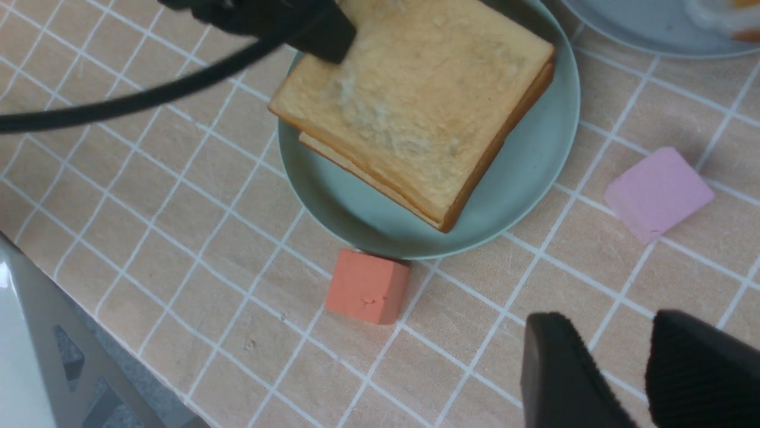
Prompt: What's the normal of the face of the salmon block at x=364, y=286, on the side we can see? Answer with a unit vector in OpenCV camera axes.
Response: x=-0.30, y=-0.15, z=-0.94

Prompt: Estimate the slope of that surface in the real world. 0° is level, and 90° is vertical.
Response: 2 degrees

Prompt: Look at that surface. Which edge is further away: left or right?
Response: the left edge

